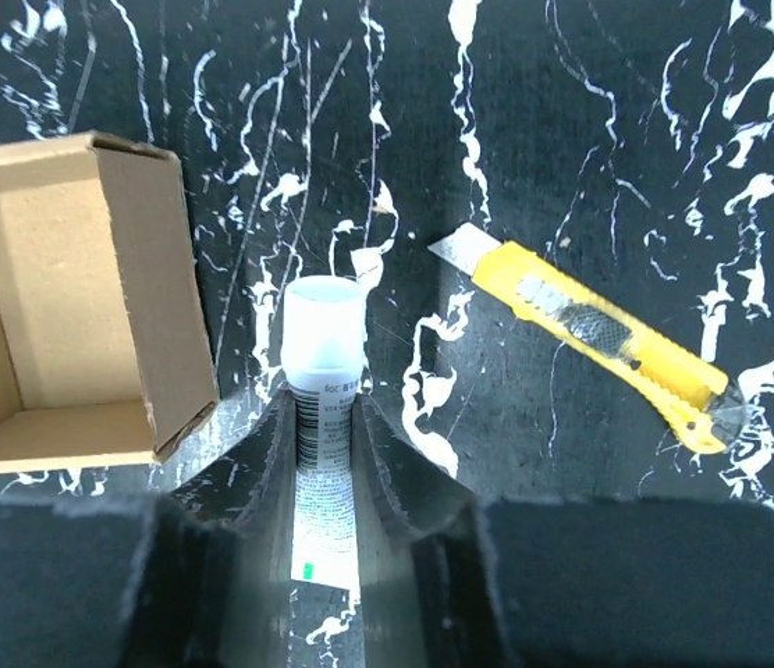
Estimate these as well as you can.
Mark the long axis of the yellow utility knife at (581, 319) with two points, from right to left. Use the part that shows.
(749, 429) and (441, 229)
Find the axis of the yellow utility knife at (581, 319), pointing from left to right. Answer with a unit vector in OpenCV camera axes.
(0.84, 0.54, 0.07)
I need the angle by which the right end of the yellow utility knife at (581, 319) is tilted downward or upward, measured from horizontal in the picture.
33° down
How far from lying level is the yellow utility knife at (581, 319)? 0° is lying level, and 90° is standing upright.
1°
